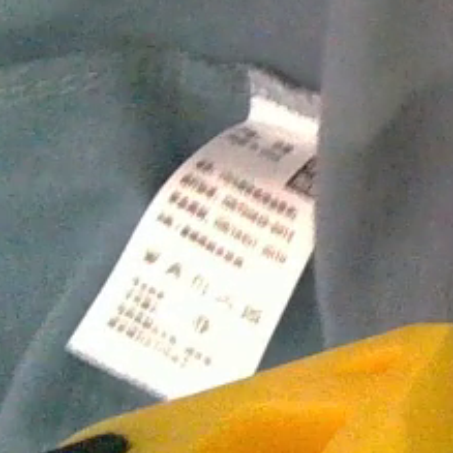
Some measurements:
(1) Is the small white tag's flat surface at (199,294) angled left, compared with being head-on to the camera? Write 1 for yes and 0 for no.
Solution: 1
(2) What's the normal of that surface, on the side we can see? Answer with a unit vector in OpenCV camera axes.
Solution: x=-0.48, y=0.06, z=-0.88
